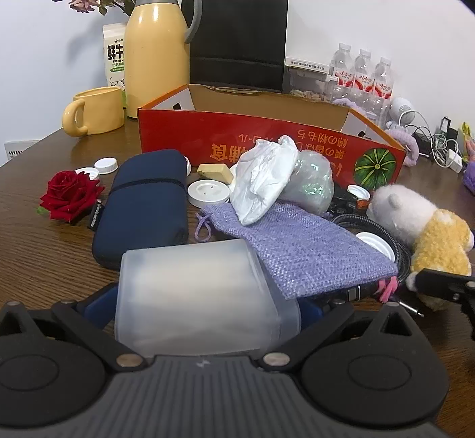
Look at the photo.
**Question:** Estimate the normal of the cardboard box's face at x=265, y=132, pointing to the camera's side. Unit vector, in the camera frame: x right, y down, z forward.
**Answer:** [-0.08, 0.64, -0.76]

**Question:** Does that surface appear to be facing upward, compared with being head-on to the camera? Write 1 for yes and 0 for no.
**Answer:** 0

